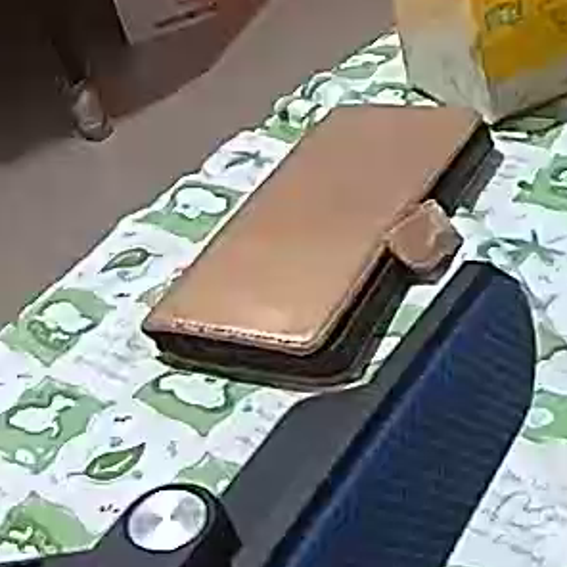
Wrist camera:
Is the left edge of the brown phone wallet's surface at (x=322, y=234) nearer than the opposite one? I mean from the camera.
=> No
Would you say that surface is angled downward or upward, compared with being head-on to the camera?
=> Upward
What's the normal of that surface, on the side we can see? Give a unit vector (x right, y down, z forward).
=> [-0.29, -0.80, -0.52]
